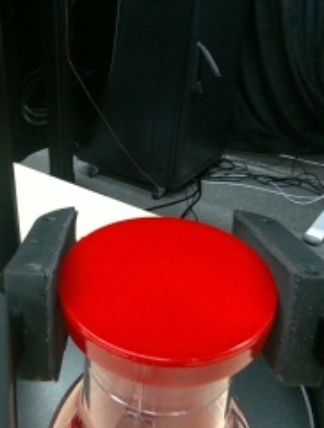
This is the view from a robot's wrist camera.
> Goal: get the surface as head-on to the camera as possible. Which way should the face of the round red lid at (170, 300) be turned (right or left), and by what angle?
turn it left by 7°
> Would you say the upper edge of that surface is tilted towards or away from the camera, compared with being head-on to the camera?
away
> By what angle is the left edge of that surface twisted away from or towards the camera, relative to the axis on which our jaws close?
0°
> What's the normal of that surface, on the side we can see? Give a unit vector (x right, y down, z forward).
x=0.07, y=-0.86, z=-0.51
